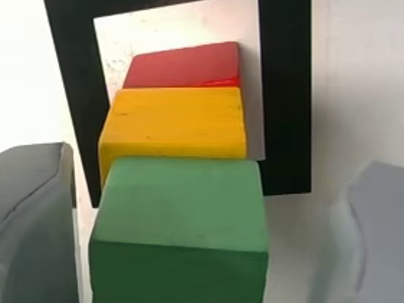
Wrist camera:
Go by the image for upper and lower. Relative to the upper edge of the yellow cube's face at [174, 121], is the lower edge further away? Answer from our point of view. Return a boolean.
False
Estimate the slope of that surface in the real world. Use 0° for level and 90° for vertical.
89°.
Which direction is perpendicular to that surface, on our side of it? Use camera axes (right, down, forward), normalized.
x=0.01, y=-0.88, z=-0.48
